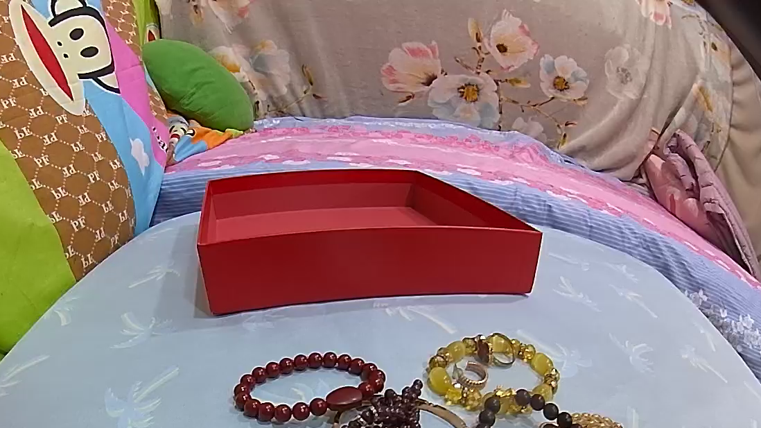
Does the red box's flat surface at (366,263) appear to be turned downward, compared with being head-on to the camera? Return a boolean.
true
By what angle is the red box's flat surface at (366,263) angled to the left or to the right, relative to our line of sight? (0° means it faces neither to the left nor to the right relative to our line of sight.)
18 degrees right
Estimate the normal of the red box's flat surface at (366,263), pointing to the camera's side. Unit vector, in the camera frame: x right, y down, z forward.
(0.32, 0.28, -0.90)
